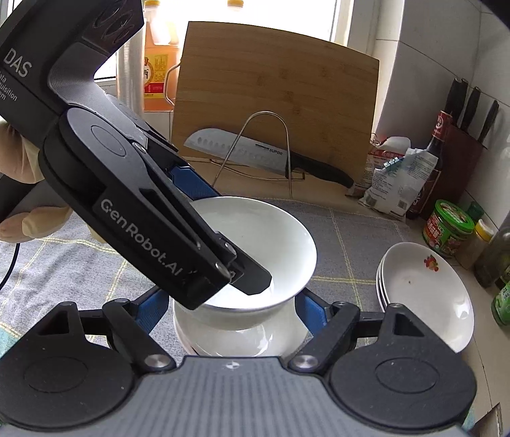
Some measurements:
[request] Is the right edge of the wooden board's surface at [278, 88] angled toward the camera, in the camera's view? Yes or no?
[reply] no
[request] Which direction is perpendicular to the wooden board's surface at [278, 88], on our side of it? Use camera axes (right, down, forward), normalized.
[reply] x=0.07, y=0.33, z=-0.94
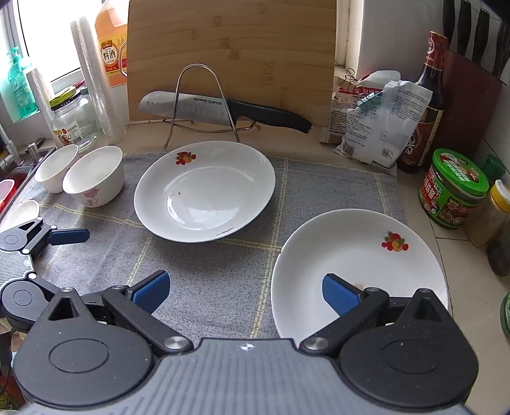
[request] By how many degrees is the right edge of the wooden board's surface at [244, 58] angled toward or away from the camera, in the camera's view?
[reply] 12 degrees toward
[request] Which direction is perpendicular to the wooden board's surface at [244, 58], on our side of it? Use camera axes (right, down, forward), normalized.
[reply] x=-0.16, y=0.47, z=-0.87
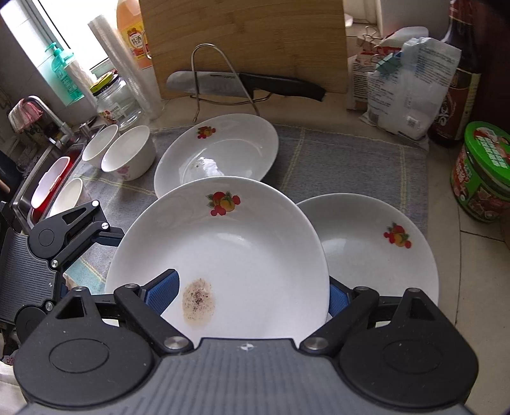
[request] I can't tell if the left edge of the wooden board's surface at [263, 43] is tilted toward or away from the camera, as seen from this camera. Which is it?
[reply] away
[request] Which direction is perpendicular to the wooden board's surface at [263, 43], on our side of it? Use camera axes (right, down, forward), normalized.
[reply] x=-0.42, y=0.60, z=-0.68
